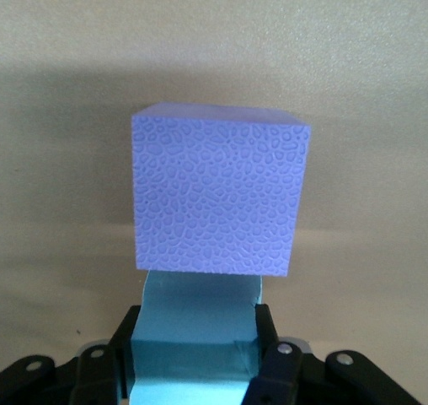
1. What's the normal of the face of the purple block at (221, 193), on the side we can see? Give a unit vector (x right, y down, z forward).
[-0.03, 0.36, -0.93]
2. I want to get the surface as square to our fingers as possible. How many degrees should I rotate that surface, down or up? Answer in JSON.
{"turn": "up", "degrees": 14}
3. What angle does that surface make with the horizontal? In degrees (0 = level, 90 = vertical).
1°.
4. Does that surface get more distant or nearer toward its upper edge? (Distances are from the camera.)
Nearer.
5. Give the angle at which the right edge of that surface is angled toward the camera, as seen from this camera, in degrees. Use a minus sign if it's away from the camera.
0
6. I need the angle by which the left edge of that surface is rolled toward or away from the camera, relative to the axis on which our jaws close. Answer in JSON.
{"direction": "away", "degrees": 1}
